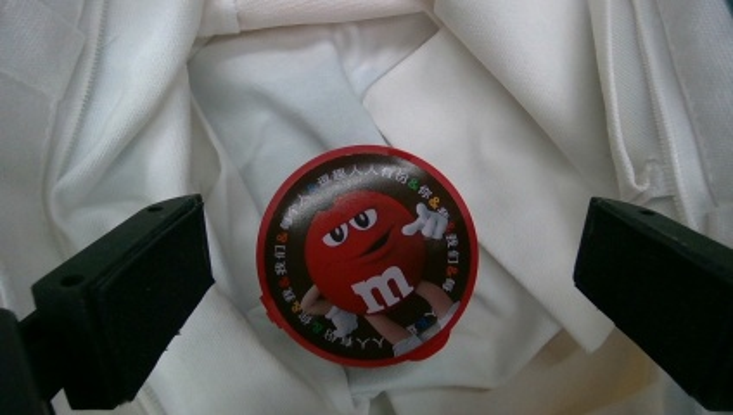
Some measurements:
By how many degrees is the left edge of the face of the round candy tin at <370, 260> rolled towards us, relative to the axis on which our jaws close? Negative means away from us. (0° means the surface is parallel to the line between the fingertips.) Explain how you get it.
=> Normal (right, down, forward): [-0.02, 0.00, -1.00]
Line between the fingertips: [1.00, 0.00, 0.00]
Result: -1
